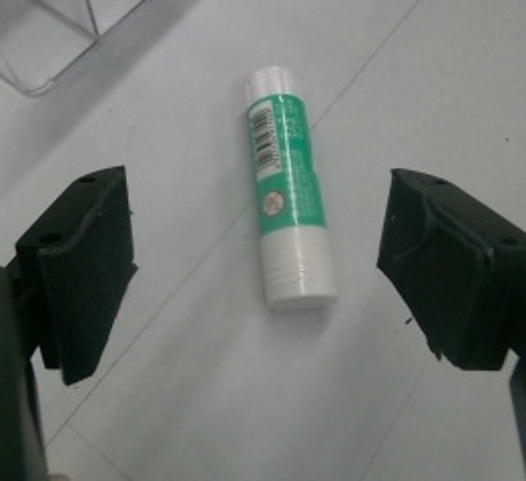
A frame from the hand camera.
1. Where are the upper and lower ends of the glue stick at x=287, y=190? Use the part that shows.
x=269, y=67 and x=303, y=307
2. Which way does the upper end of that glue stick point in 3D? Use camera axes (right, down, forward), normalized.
[-0.11, -0.94, 0.32]
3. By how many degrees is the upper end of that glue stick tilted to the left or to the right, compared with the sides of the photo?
8° to the left.
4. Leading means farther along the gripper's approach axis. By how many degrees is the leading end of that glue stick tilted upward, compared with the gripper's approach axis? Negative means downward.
53
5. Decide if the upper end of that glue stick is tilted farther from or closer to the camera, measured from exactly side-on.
Farther from the camera.
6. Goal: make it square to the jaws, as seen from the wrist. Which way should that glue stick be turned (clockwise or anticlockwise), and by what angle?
Turn it 6° clockwise.
